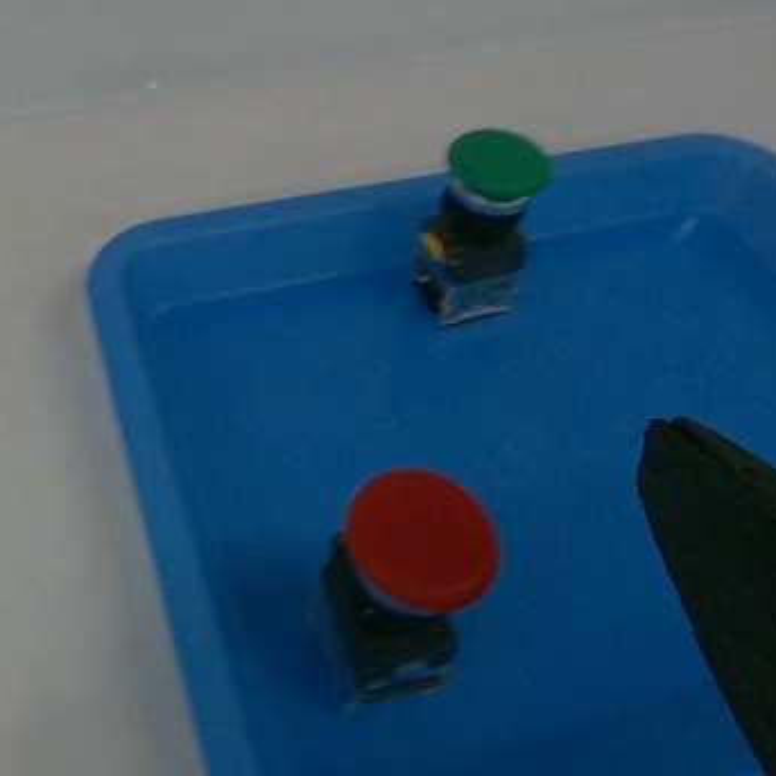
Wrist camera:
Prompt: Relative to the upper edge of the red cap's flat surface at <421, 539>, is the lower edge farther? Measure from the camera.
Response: No.

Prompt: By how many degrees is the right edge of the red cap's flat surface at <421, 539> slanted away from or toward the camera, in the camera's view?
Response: 17° away from the camera.

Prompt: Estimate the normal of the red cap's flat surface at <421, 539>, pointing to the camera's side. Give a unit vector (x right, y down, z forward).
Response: [0.23, -0.55, -0.80]

